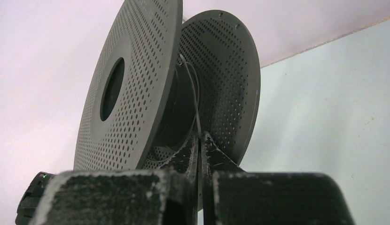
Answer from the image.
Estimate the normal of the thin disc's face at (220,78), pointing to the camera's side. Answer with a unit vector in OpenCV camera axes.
(-0.78, -0.22, -0.59)
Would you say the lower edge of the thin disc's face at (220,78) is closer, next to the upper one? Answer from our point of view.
Yep
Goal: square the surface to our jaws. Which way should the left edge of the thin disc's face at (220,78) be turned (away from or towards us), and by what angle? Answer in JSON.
{"turn": "towards", "degrees": 50}
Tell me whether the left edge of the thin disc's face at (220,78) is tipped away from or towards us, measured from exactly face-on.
Away
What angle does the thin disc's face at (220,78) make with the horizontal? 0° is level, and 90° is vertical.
23°
